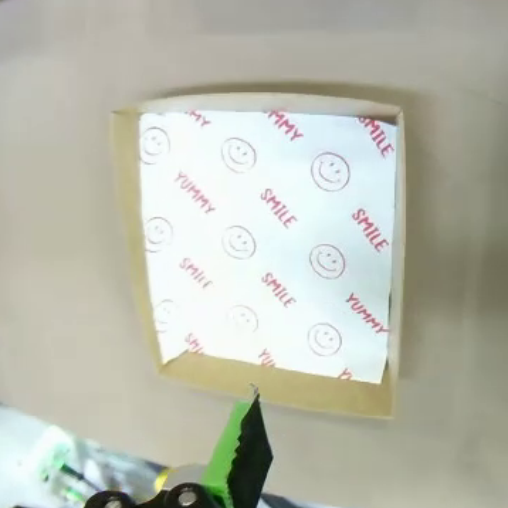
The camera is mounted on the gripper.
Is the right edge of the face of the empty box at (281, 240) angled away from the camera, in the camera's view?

No

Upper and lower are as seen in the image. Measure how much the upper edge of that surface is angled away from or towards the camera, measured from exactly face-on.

Towards the camera by 24 deg

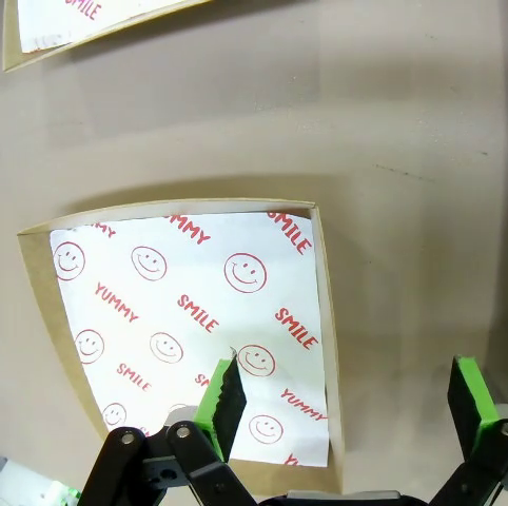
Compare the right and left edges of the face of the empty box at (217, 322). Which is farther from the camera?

The left edge

